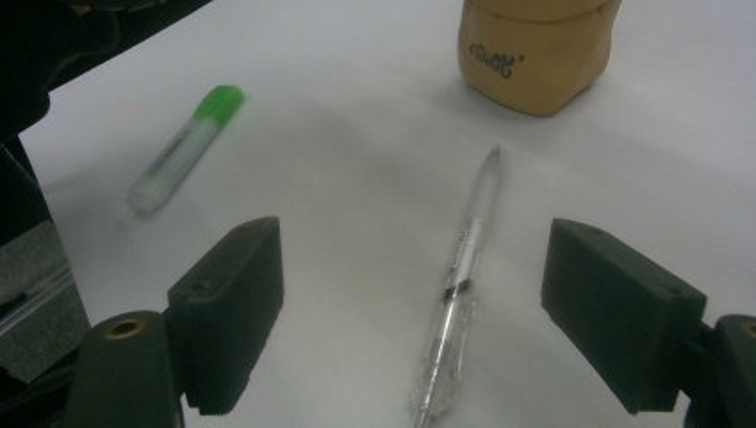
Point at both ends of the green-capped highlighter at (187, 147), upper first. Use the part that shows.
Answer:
(236, 85) and (135, 212)
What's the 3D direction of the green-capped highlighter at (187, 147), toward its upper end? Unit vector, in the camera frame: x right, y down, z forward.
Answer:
[0.30, -0.80, 0.52]
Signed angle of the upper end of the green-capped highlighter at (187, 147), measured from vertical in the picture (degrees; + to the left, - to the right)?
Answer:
-38
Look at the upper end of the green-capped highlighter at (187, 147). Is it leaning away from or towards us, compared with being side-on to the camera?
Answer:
away
